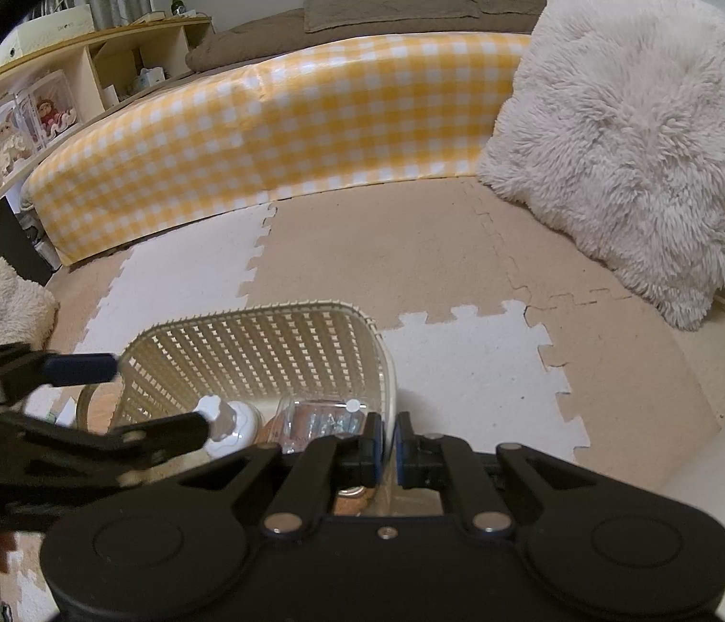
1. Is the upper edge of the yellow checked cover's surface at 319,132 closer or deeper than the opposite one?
closer
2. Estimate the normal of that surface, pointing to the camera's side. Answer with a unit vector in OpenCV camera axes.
(0.07, 0.83, -0.56)
